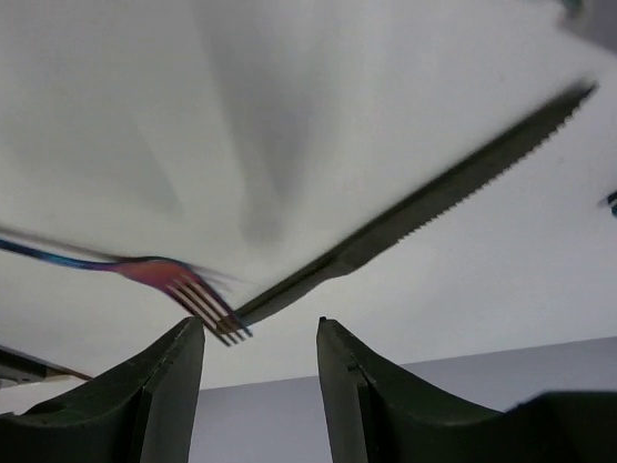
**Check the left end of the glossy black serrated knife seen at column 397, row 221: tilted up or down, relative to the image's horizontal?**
down

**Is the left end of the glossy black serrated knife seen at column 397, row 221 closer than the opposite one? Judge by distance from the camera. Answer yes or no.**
no

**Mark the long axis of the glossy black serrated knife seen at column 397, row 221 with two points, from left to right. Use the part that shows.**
column 241, row 322 and column 599, row 90

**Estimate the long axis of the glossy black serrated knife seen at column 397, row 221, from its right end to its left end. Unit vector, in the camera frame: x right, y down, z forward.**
[-0.61, 0.47, 0.64]

